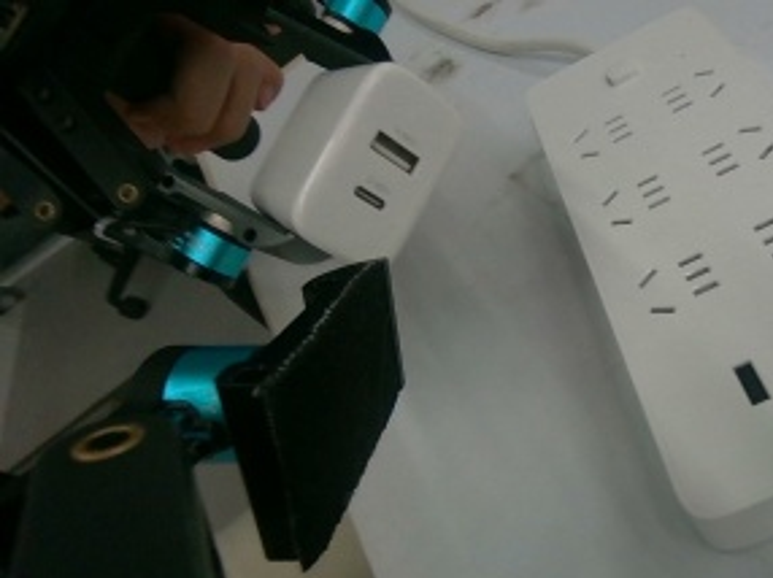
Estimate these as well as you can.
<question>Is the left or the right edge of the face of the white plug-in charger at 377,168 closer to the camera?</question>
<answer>The left edge</answer>
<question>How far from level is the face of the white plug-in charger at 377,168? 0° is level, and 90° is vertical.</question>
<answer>74°</answer>
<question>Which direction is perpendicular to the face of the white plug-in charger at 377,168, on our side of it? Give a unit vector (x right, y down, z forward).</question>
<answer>x=0.29, y=0.18, z=-0.94</answer>
